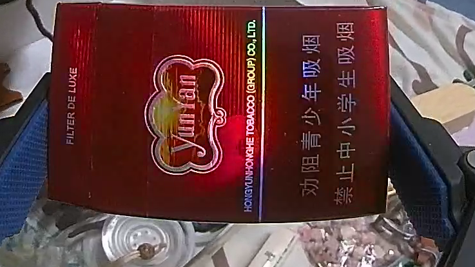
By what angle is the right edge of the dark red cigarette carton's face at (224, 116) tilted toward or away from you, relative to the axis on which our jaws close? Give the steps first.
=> Normal (right, down, forward): [-0.01, 0.08, -1.00]
Line between the fingertips: [1.00, -0.01, 0.05]
Result: 3° toward
